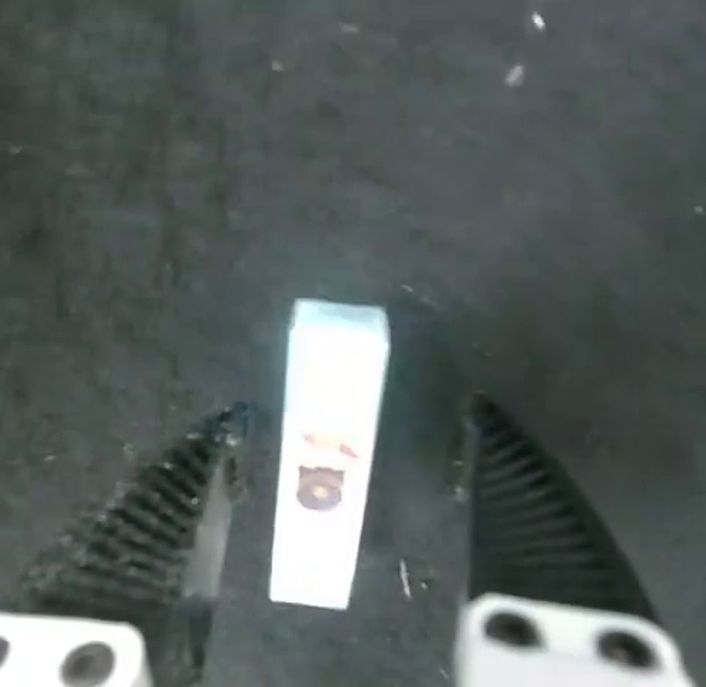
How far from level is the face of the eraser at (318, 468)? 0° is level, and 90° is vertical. 3°
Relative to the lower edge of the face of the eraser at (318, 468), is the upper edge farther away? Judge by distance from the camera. No
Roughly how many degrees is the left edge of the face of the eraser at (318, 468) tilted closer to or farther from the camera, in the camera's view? 0°
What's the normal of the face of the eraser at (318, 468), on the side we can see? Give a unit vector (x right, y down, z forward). [0.05, 0.45, -0.89]
